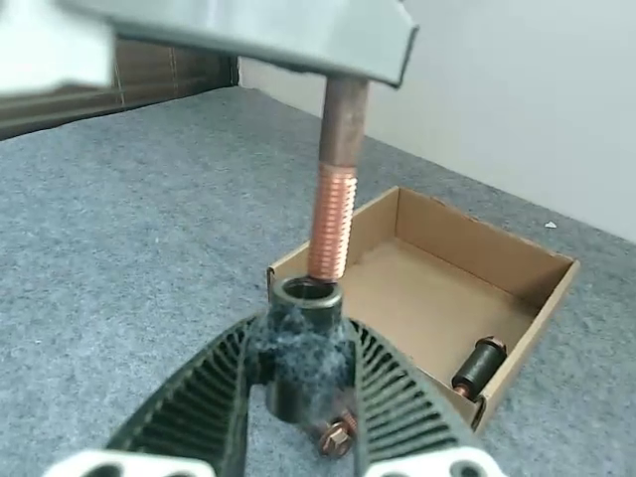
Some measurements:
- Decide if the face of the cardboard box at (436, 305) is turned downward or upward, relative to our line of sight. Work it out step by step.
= Normal (right, down, forward): [0.03, -0.81, -0.59]
Result: Upward
